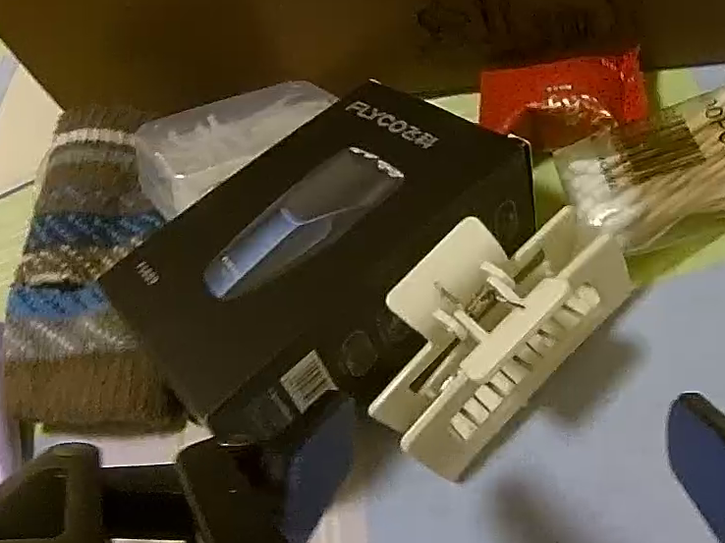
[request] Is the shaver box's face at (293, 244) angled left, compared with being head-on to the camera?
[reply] yes
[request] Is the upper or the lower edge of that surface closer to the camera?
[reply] lower
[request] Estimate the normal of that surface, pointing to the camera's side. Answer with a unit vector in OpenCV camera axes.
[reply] (-0.26, -0.64, -0.72)
